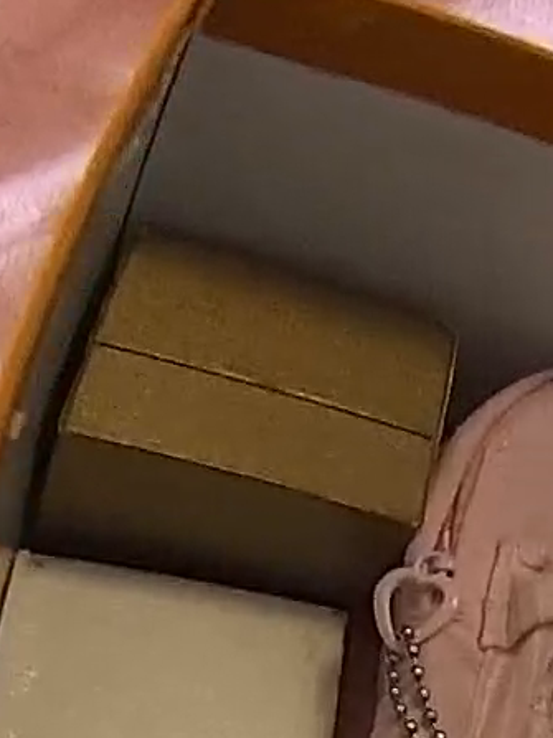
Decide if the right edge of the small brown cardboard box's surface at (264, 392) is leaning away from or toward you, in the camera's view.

away from me

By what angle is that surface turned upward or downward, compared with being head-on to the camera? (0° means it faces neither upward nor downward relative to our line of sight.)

33 deg upward

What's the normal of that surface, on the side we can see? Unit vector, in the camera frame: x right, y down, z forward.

x=0.29, y=-0.54, z=-0.79

